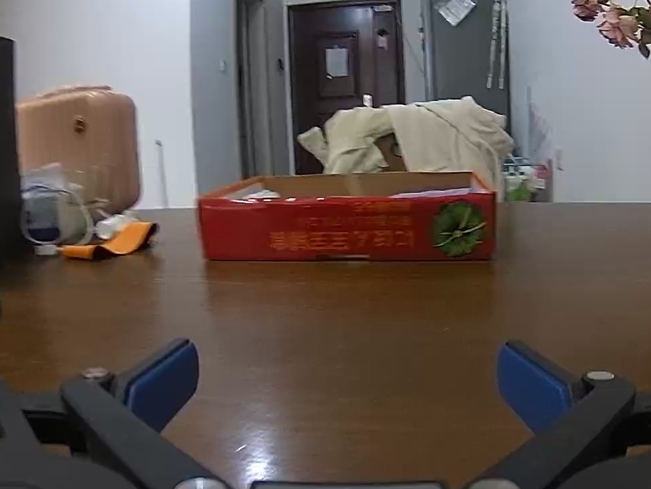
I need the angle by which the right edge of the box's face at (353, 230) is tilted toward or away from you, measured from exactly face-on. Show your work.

Normal (right, down, forward): (-0.18, 0.26, -0.95)
Result: 8 degrees toward me

